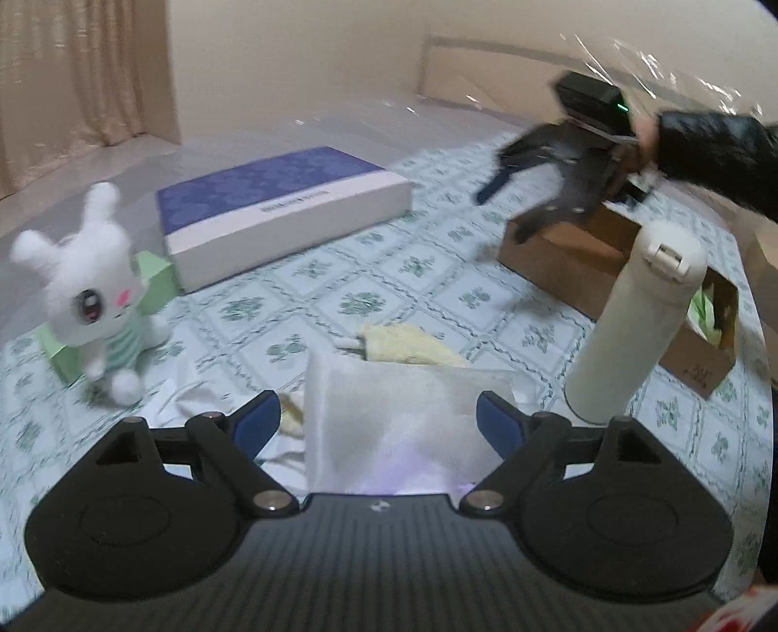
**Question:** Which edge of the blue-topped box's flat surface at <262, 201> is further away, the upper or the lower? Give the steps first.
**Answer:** Normal (right, down, forward): [0.04, -0.74, -0.67]
Result: upper

